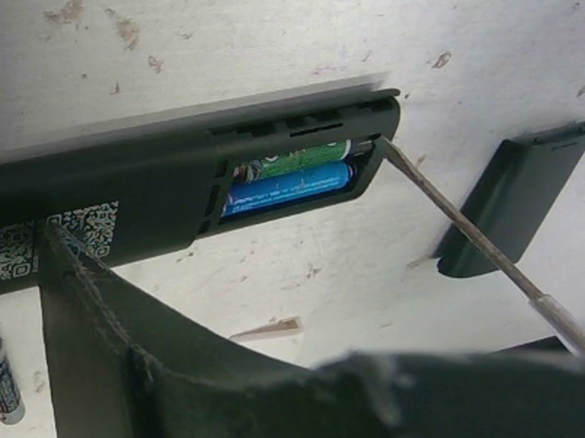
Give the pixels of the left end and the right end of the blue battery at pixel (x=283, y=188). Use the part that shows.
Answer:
(x=219, y=204) and (x=353, y=171)
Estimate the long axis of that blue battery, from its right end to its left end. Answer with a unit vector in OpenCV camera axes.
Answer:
x=-0.74, y=0.23, z=-0.63
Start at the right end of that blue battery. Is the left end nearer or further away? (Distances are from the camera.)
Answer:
Nearer.
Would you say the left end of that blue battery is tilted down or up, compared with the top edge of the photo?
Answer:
Down.
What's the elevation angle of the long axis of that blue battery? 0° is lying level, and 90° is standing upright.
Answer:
1 degree.
